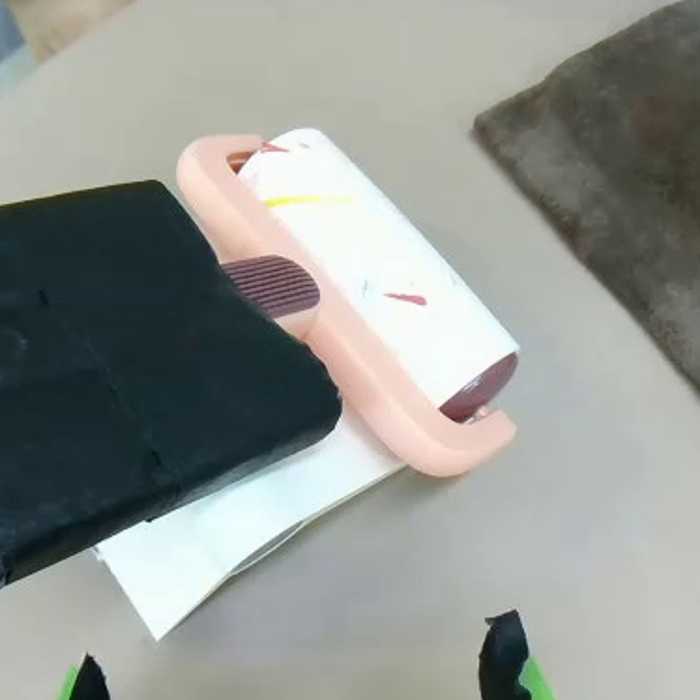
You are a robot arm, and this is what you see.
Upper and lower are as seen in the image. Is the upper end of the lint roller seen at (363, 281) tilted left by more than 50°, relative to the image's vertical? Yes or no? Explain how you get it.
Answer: Ends: upper (224, 115); lower (492, 455)
Result: No.
